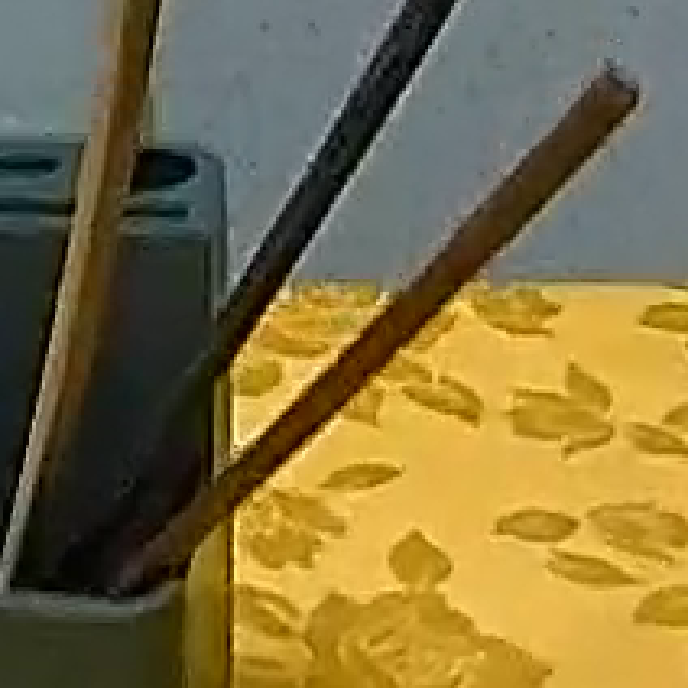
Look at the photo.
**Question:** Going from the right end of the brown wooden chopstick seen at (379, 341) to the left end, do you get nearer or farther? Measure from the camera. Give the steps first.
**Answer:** Ends: left (116, 593); right (631, 79)
Axis, right to left (right, down, forward): x=-0.55, y=0.55, z=0.63
Result: Farther

